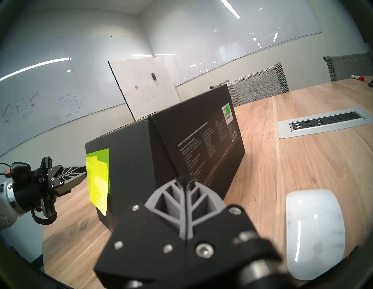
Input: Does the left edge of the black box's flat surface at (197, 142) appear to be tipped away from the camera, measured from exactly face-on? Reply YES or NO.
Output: NO
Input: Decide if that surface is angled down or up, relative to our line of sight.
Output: up
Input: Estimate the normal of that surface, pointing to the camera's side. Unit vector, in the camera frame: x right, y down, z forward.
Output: x=0.76, y=-0.10, z=-0.64
